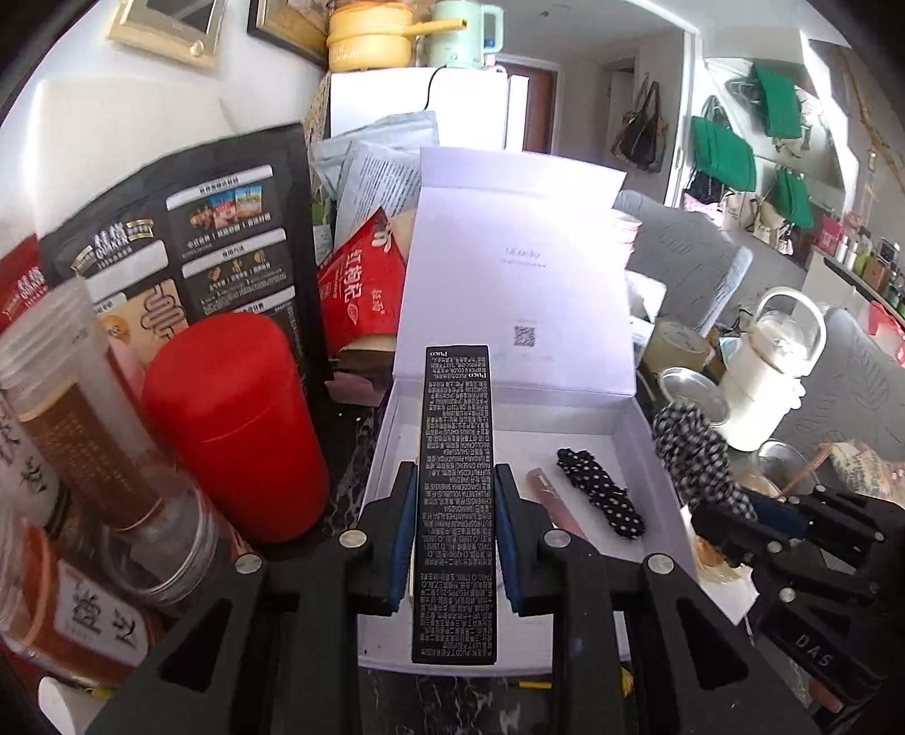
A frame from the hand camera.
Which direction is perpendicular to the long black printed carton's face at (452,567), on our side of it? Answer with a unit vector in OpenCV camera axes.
x=-0.08, y=-0.53, z=-0.84
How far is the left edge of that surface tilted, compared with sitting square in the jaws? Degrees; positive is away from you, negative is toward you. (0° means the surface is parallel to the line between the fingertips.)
6
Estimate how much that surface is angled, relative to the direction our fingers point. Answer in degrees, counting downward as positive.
-45
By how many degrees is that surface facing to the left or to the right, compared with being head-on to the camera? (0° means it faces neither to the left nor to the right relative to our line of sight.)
To the left by 4 deg.
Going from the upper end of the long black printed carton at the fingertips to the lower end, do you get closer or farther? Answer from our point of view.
Closer.
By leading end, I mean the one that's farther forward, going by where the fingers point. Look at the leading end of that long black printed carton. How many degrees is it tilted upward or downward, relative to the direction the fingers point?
Upward by 43 deg.
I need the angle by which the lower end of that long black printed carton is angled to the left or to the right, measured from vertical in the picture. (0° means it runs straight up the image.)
To the left by 2 deg.
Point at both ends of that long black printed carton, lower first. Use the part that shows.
(451,666) and (459,345)
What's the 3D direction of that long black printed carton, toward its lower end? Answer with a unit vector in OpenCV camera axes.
x=-0.03, y=0.83, z=-0.56
